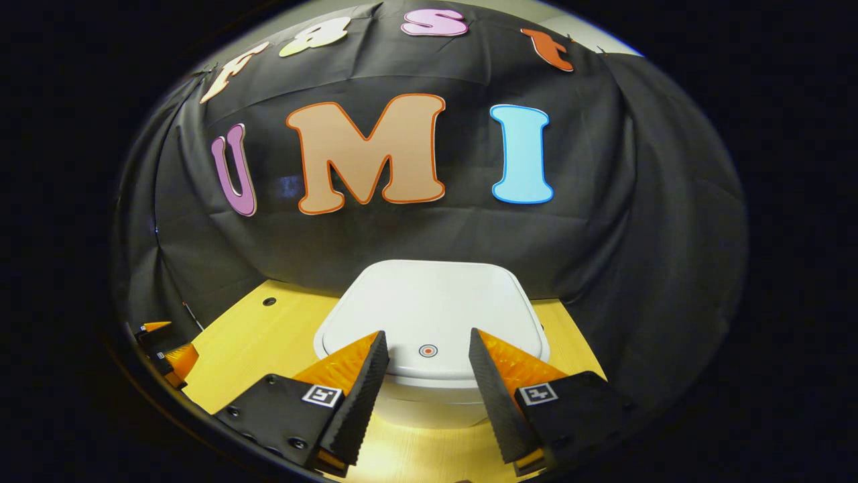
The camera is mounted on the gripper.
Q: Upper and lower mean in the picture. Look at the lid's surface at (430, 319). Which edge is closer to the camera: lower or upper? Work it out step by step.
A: Normal (right, down, forward): x=0.01, y=-0.91, z=-0.41
Result: the lower edge
